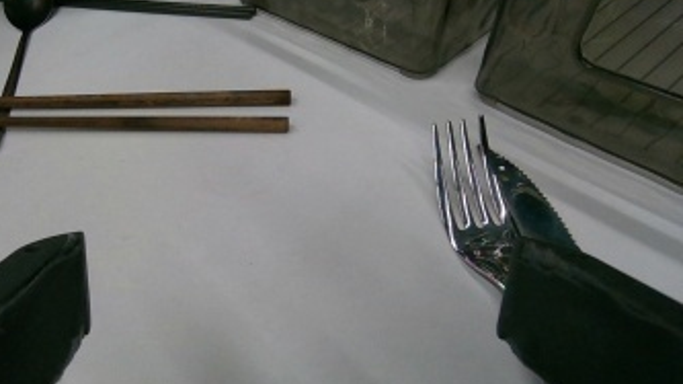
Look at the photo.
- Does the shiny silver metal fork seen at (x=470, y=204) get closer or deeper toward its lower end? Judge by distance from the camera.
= closer
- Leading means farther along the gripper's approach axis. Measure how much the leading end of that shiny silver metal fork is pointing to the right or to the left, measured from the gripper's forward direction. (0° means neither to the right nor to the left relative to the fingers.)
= 3 deg right
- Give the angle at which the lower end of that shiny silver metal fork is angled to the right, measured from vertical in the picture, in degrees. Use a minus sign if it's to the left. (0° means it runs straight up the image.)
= 20
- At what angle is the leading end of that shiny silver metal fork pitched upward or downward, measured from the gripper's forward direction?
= 32 deg up
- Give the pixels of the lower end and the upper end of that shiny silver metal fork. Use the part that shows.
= (x=501, y=289) and (x=441, y=123)
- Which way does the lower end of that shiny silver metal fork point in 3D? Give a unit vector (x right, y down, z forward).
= (0.09, 0.73, -0.68)
